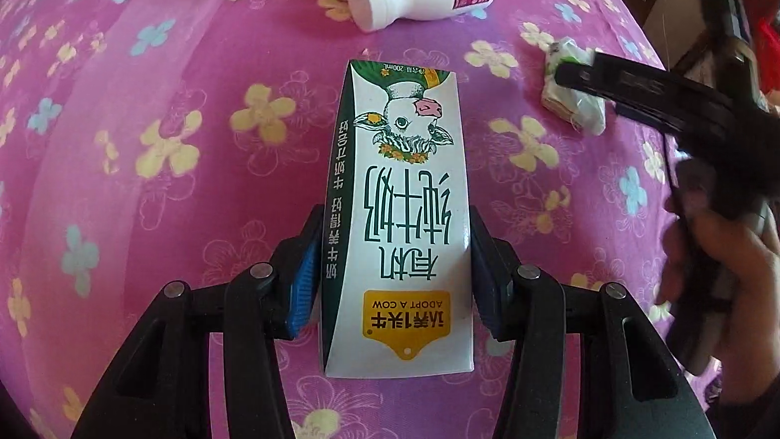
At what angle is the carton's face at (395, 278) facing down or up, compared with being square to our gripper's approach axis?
Up by 40 degrees.
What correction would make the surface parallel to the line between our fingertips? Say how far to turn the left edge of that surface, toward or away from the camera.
Turn it away from the camera by 8 degrees.
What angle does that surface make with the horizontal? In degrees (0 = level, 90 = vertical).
6 degrees.
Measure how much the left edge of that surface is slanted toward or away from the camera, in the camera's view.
Toward by 9 degrees.
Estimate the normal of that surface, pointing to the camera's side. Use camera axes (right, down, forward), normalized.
[0.14, -0.17, -0.98]
